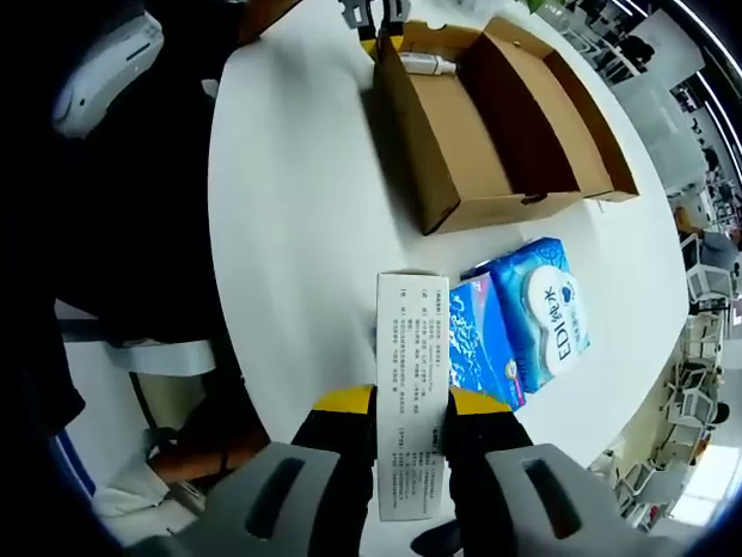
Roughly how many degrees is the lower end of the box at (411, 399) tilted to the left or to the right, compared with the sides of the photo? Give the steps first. Ends: lower (405, 520); upper (414, 273)
Result: To the left by 2°
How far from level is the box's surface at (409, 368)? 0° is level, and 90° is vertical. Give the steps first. Normal (right, down, forward): (-0.07, -0.16, -0.98)
Up: (0.07, -0.11, -0.99)
Result: 9°
